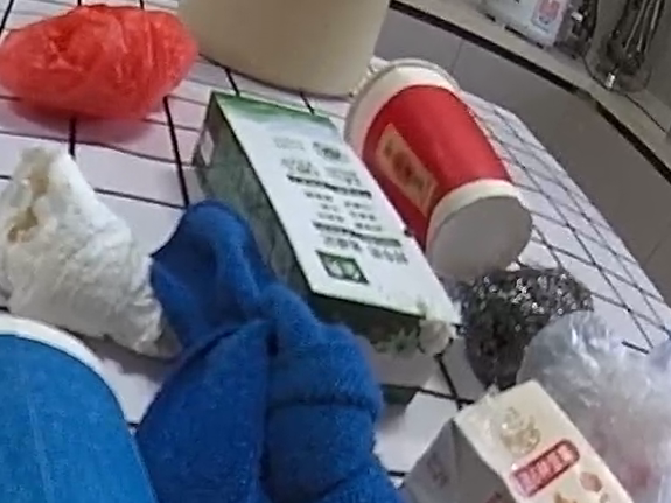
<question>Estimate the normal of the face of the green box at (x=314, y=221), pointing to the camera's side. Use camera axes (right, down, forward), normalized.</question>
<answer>x=0.39, y=-0.78, z=-0.48</answer>
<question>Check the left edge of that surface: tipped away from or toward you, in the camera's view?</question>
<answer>toward me</answer>
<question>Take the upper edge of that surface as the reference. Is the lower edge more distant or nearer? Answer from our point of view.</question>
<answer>nearer</answer>
